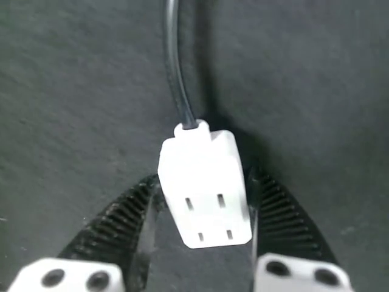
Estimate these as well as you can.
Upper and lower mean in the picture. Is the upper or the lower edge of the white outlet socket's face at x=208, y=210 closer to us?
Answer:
The upper edge.
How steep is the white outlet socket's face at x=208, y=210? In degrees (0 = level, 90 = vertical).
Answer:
7°.
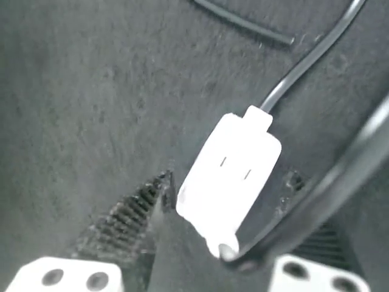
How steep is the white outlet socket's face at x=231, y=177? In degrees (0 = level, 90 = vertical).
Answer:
12°.
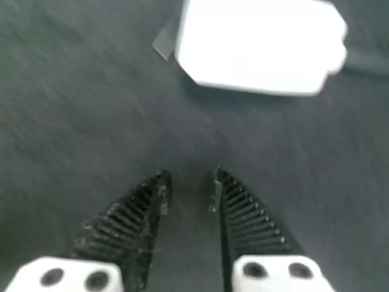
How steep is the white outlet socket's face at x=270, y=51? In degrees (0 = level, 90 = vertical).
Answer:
2°.
